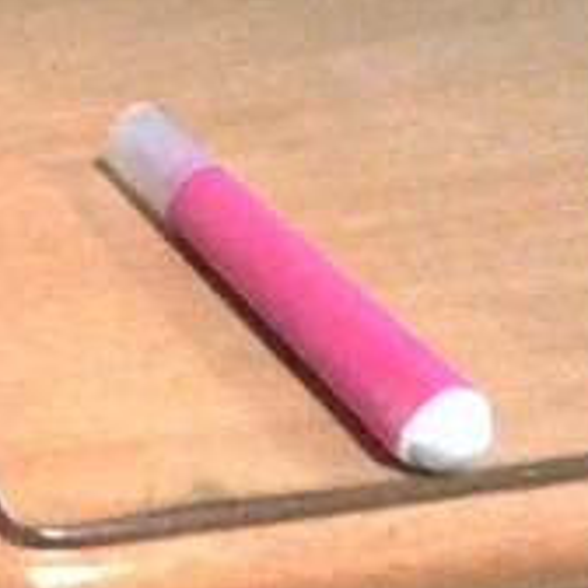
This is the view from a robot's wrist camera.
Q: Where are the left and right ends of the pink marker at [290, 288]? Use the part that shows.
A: [117, 120] and [472, 465]
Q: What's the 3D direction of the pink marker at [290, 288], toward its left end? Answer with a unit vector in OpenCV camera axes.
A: [-0.44, -0.47, 0.76]
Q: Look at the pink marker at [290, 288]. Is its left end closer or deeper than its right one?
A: Deeper
